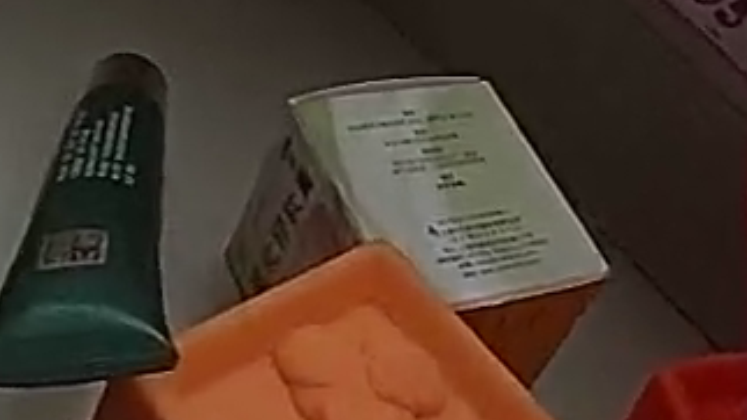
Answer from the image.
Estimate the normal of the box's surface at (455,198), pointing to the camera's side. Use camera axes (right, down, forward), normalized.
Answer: [0.34, -0.63, -0.70]
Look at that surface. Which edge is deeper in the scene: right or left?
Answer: The right edge.
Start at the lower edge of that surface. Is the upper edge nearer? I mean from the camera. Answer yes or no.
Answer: No.
